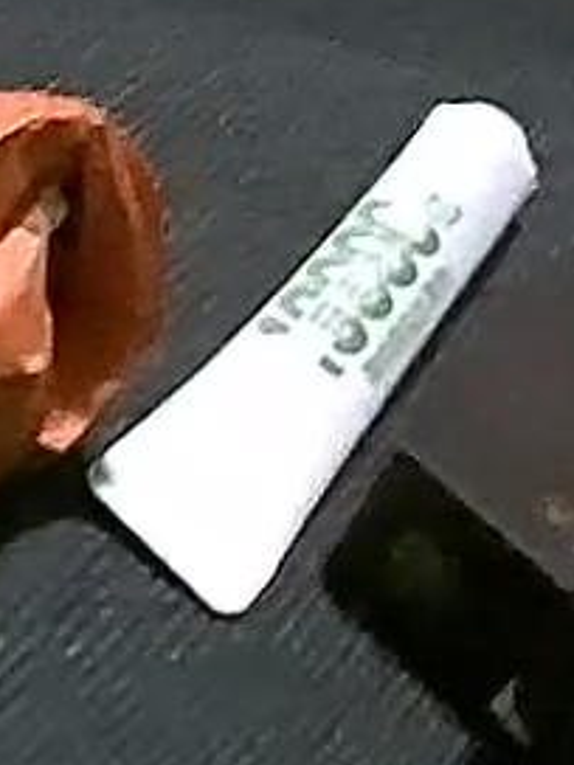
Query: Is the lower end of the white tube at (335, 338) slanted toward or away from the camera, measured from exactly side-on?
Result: Toward.
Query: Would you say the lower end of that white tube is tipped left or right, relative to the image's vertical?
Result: Left.
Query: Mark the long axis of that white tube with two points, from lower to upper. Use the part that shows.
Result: (153, 555) and (504, 112)
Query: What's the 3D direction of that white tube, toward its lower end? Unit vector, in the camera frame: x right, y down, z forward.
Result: (-0.49, 0.55, -0.68)
